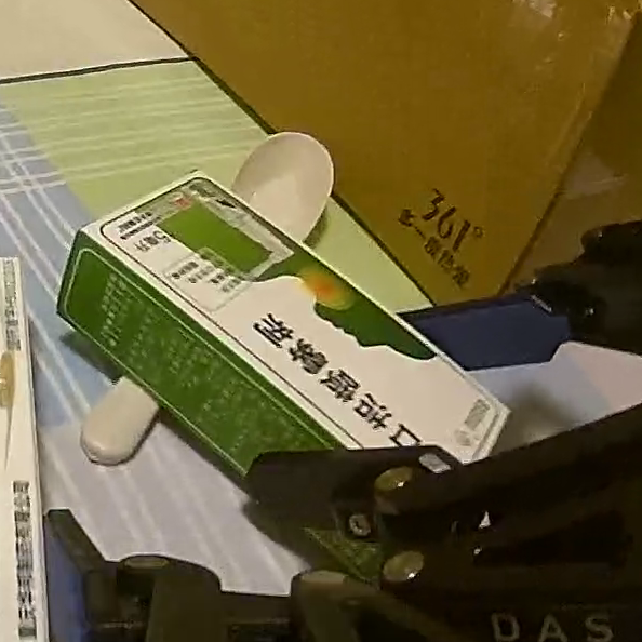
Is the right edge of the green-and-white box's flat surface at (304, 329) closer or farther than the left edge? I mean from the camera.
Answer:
Farther
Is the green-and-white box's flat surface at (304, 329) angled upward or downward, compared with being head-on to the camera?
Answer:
Up
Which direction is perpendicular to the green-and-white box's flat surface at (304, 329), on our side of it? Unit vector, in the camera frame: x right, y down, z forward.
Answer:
(0.39, -0.67, -0.63)
